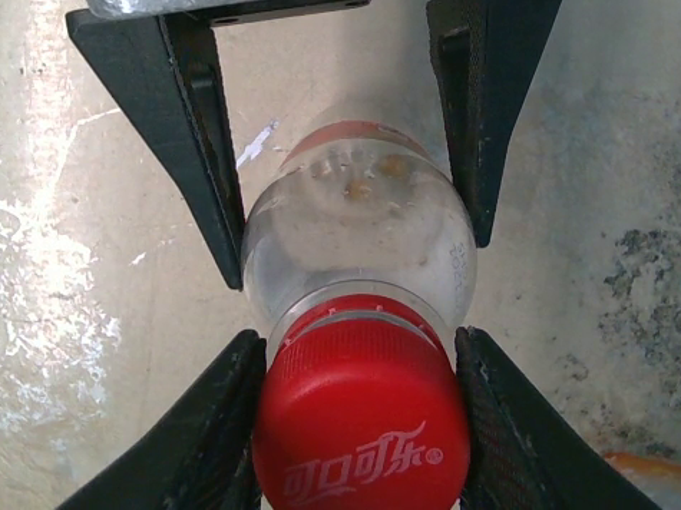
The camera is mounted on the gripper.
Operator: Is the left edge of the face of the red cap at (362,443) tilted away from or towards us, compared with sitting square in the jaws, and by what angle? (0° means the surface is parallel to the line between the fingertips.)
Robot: 2 degrees towards.
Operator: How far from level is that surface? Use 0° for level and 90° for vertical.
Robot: 9 degrees.
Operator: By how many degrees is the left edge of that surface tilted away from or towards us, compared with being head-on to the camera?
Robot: 2 degrees towards.
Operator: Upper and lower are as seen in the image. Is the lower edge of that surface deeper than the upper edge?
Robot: Yep.
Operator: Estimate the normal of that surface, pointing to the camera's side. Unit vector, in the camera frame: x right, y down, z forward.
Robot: x=0.00, y=0.38, z=-0.93
